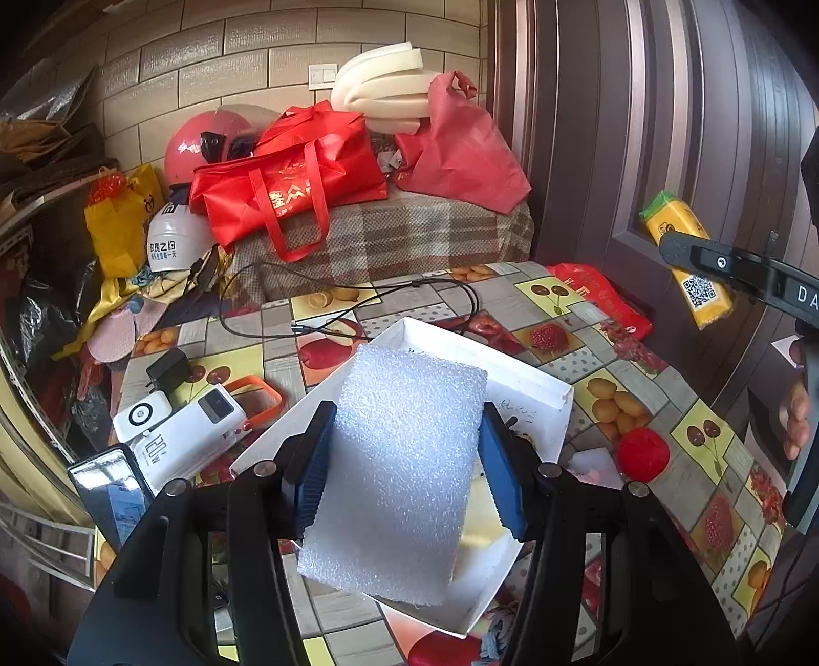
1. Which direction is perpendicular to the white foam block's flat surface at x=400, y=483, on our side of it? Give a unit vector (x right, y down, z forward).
[0.01, -0.47, -0.88]
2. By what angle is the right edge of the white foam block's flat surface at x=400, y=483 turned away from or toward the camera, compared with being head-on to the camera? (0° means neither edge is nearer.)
toward by 1°
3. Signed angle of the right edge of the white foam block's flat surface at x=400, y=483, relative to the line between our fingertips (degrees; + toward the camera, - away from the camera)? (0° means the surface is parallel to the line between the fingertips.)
1
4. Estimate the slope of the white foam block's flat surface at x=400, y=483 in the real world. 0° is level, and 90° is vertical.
24°
